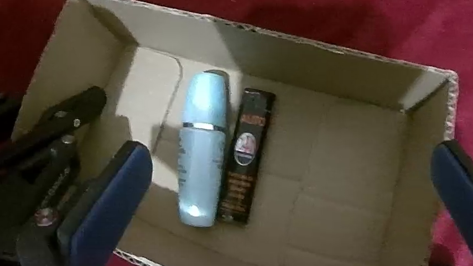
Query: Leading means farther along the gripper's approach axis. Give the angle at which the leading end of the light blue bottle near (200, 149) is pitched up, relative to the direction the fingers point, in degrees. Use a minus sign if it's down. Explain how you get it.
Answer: Ends: upper (208, 71); lower (197, 226)
Axis, lower to upper (right, down, forward): (0.07, -0.99, 0.11)
Fingers: (0.16, -0.50, 0.85)
Result: 53
